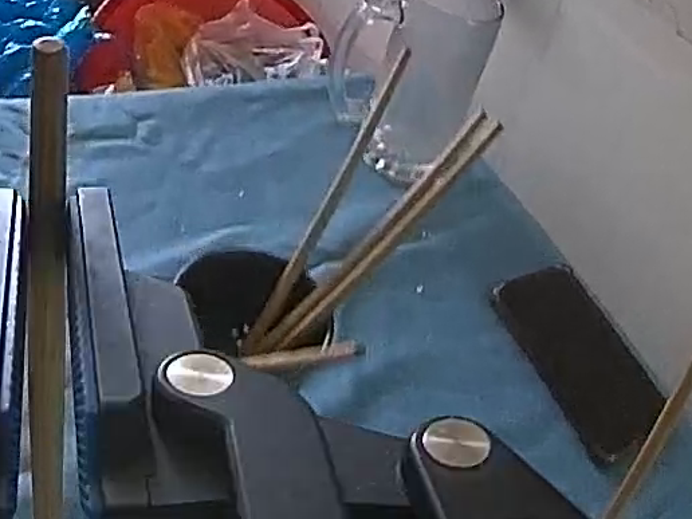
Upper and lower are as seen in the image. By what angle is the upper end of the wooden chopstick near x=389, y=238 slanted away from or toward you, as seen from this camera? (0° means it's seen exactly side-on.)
Toward me by 12 degrees.
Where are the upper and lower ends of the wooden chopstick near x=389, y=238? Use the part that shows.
x=495, y=121 and x=275, y=349
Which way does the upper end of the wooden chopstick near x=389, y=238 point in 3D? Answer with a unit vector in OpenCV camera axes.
[0.68, -0.69, -0.25]
